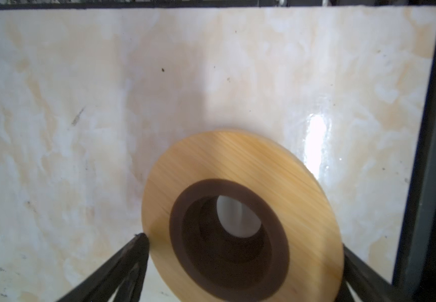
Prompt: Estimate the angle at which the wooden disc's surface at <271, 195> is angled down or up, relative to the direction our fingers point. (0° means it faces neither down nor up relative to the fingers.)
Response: Up by 19°.

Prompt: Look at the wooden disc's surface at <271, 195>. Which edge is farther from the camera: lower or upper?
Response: Lower.

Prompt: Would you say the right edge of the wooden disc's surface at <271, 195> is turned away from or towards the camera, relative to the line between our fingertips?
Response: Towards.

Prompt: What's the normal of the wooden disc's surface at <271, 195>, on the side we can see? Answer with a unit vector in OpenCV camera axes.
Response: (-0.28, 0.17, -0.94)

